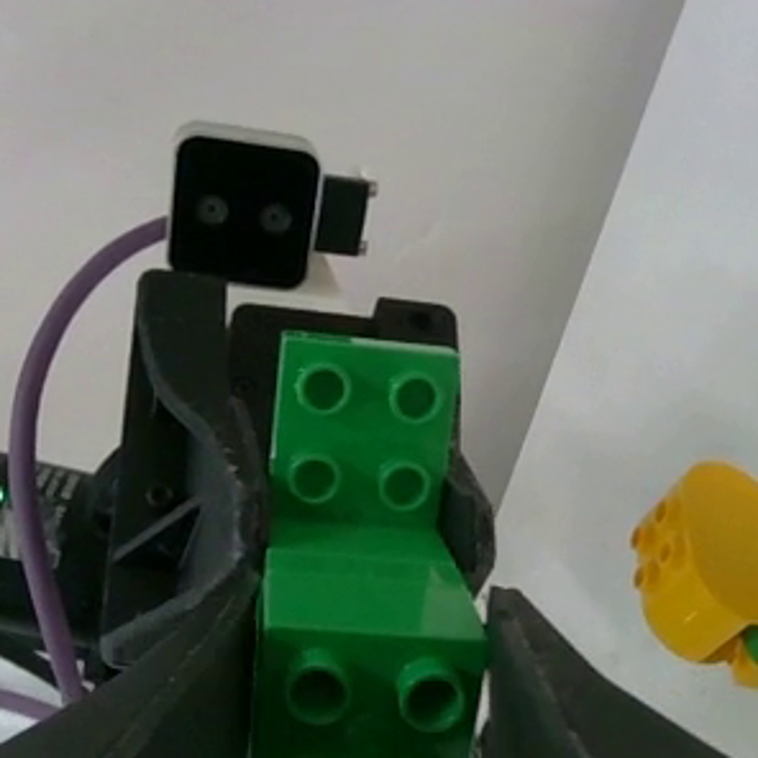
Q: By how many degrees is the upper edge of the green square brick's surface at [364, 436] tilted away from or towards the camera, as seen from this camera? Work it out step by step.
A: Normal (right, down, forward): (0.07, 0.04, -1.00)
Result: towards the camera by 5°
